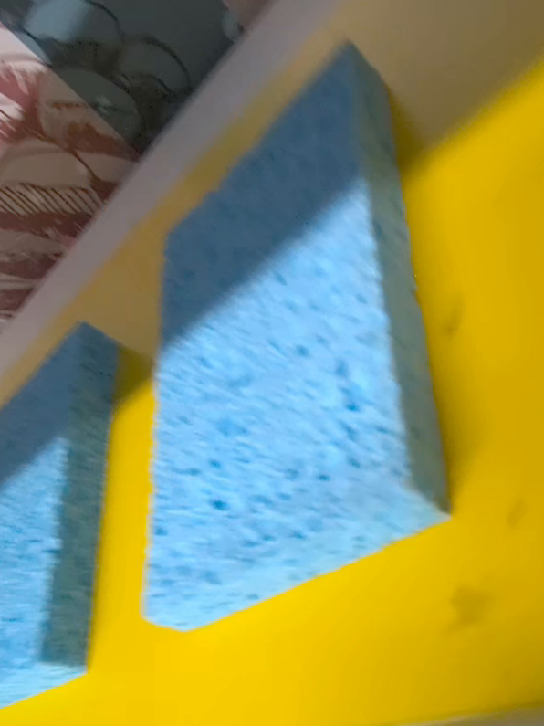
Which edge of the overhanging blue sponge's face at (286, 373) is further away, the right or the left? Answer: Left.
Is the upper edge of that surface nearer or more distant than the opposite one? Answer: More distant.
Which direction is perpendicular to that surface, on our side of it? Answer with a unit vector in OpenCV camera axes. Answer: x=-0.72, y=-0.43, z=-0.54
